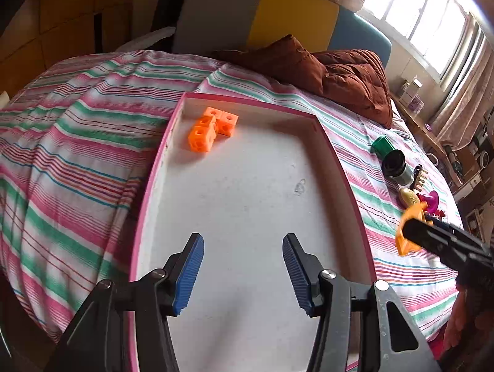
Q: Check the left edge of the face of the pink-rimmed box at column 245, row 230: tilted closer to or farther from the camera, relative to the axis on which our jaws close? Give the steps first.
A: Normal (right, down, forward): (0.23, -0.55, -0.80)
Line between the fingertips: (1.00, 0.01, 0.04)
Result: Closer to the camera
